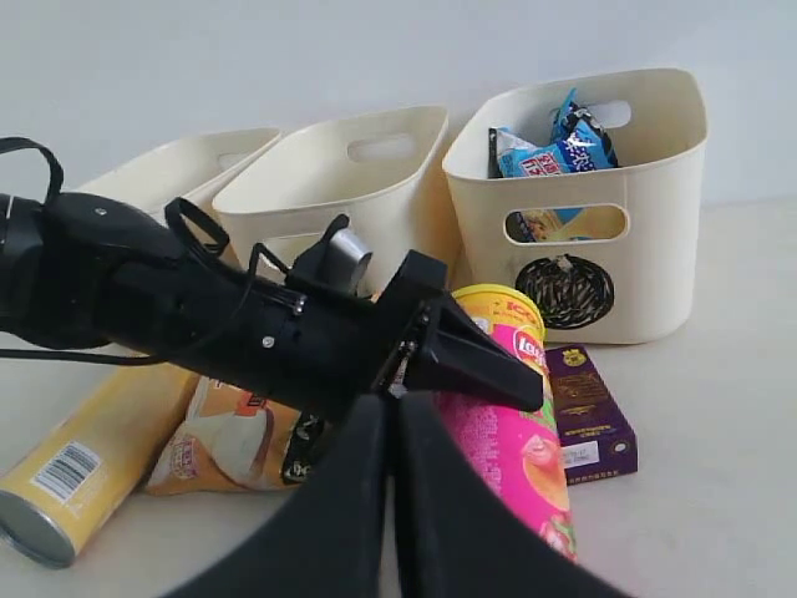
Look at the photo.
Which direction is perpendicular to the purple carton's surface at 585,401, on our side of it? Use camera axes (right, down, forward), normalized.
(-0.26, -0.81, -0.52)
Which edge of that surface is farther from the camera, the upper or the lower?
Upper.
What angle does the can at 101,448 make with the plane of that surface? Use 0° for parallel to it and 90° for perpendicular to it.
1°.
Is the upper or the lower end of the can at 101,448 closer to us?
Lower.
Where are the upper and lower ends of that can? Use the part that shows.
177,362 and 15,548
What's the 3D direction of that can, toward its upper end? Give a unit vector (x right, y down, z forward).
(0.26, -0.56, 0.79)
